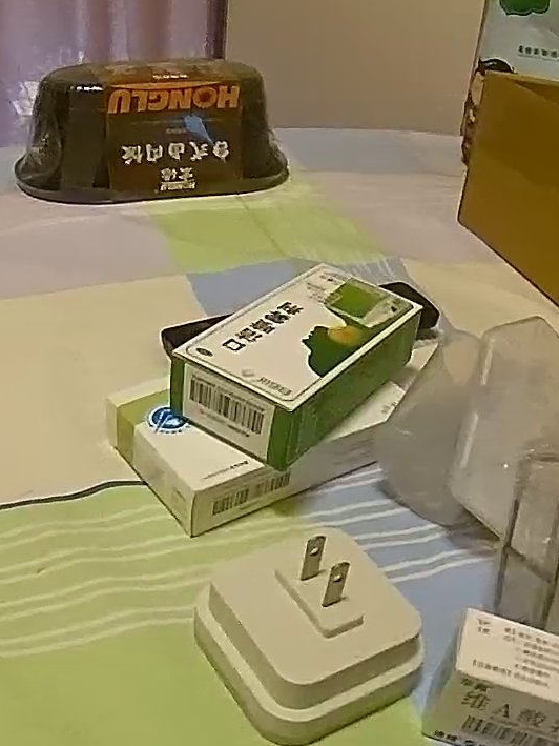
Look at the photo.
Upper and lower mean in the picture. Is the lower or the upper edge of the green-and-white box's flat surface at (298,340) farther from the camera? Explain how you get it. Normal (right, down, forward): [0.14, -0.81, -0.57]
Result: Upper
